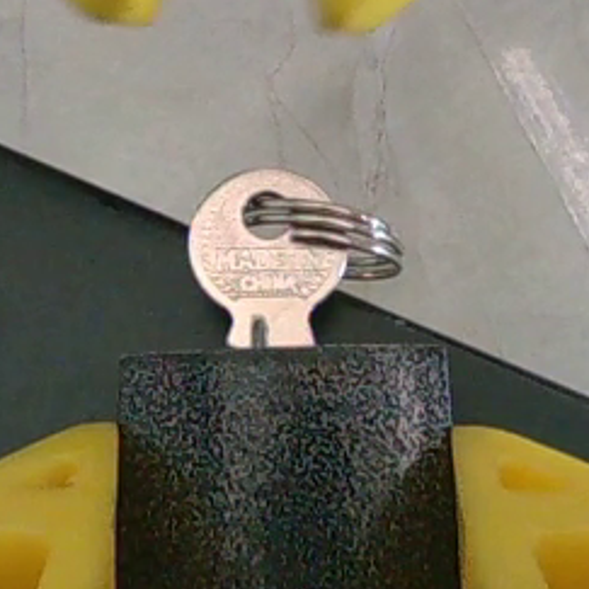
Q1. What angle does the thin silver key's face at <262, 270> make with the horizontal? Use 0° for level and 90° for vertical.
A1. 7 deg

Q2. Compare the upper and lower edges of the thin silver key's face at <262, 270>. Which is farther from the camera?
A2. upper

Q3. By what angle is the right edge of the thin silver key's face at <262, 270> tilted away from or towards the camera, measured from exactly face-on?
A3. away by 3 deg

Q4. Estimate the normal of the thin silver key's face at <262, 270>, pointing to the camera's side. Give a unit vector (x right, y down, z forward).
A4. (0.08, -0.30, -0.95)

